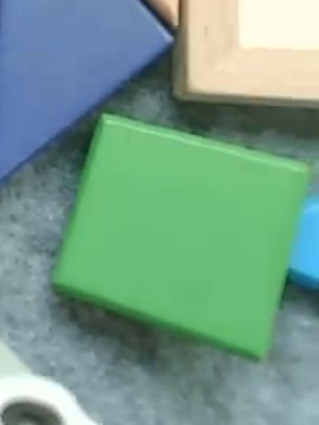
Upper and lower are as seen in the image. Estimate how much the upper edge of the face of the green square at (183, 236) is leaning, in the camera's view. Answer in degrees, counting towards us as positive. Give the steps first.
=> Normal (right, down, forward): x=0.05, y=-0.12, z=-0.99
Result: -6
